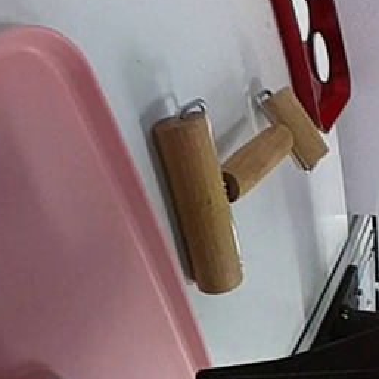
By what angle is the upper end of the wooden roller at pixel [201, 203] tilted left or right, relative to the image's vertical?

left by 16°

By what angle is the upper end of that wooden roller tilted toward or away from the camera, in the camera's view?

toward the camera by 23°

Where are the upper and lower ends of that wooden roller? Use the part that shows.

[174, 115] and [225, 292]

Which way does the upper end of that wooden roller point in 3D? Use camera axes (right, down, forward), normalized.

(-0.26, -0.90, -0.36)

